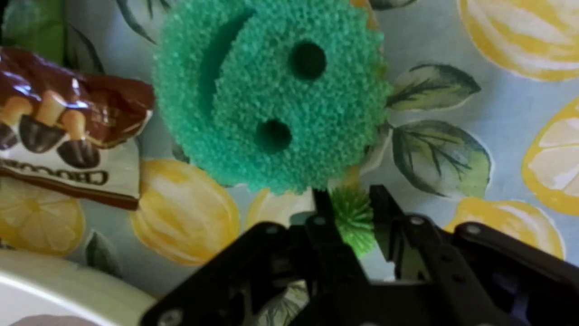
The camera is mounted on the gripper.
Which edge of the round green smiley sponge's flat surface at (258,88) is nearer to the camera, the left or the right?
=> The right edge
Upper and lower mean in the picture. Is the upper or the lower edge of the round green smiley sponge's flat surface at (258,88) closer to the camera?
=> The upper edge
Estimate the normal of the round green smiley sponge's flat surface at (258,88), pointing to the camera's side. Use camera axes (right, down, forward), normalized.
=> (-0.18, 0.38, -0.91)
